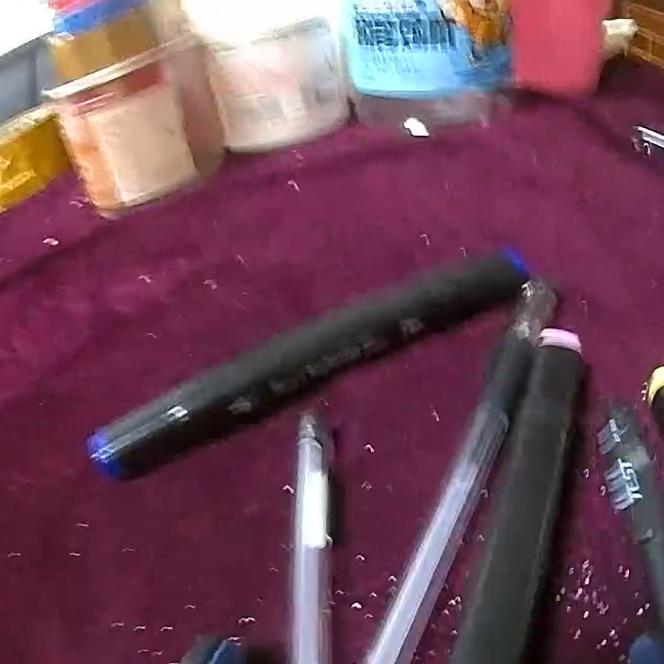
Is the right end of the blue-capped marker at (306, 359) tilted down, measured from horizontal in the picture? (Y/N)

N

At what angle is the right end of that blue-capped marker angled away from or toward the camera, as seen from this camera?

11° away

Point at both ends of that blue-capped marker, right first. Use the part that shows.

(525, 267) and (95, 469)

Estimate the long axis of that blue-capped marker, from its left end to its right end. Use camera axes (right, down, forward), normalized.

(0.89, -0.40, 0.22)

